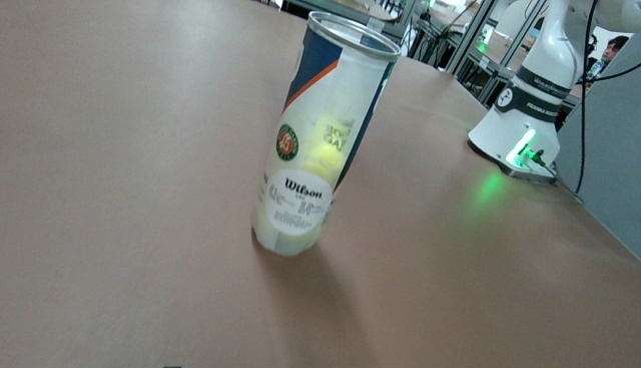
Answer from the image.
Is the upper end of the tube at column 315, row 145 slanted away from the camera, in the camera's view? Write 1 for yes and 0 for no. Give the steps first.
Ends: upper column 359, row 23; lower column 277, row 253
Axis, lower to upper (right, down, forward): x=0.32, y=-0.82, z=-0.47
Result: 0

